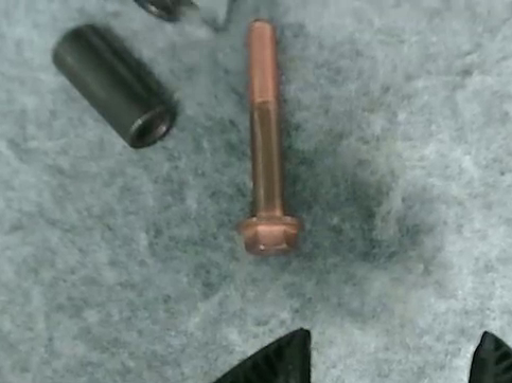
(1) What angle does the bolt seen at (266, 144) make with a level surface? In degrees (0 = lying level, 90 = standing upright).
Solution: 5°.
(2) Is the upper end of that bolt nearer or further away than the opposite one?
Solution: Further away.
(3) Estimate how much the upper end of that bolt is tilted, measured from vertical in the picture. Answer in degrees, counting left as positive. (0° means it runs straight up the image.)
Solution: 2
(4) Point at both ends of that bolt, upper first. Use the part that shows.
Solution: (261, 20) and (271, 254)
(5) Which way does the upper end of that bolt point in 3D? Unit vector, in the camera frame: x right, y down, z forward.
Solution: x=-0.02, y=-0.97, z=0.26
